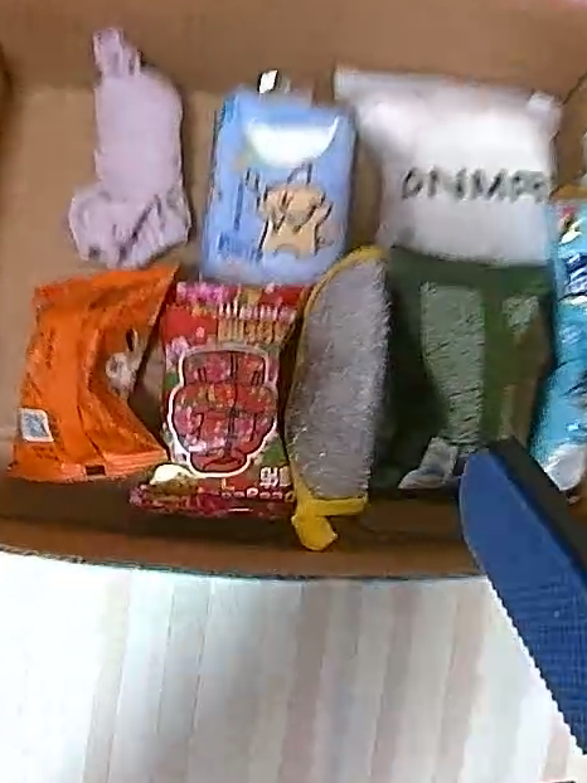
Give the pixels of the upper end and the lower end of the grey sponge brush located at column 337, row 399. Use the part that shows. column 351, row 246 and column 318, row 551
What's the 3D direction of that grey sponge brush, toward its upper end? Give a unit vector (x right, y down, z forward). [0.11, -0.98, 0.14]
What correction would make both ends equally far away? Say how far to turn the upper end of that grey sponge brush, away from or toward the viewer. turn it 8 degrees toward the viewer
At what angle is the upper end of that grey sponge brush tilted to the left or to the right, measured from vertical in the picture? 6 degrees right
